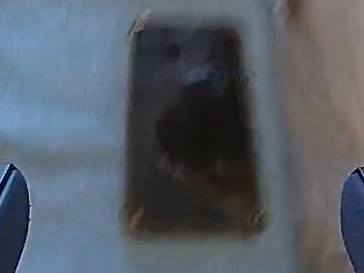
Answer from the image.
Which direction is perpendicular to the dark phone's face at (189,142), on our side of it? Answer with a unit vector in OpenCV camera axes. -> [0.04, -0.56, -0.83]
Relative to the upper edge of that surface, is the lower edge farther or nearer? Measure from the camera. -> nearer
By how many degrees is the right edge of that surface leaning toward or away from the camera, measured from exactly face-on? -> away by 4°
